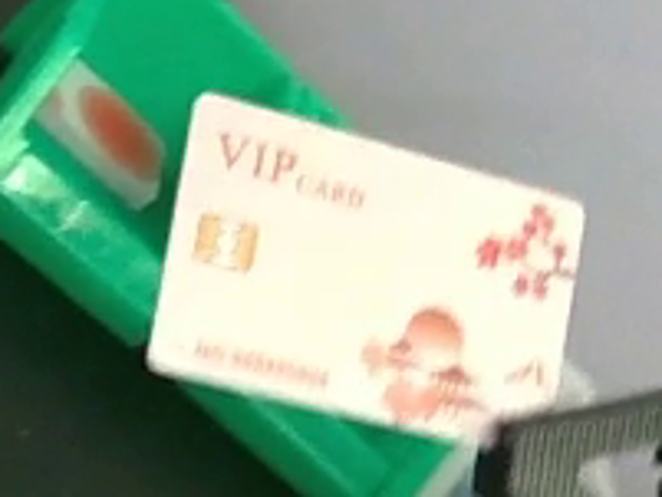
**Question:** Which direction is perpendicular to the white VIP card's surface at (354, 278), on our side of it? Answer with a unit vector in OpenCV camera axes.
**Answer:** x=0.38, y=-0.23, z=-0.90

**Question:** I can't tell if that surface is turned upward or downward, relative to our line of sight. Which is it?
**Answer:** upward

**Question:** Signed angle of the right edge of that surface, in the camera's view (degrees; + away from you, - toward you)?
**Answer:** 24

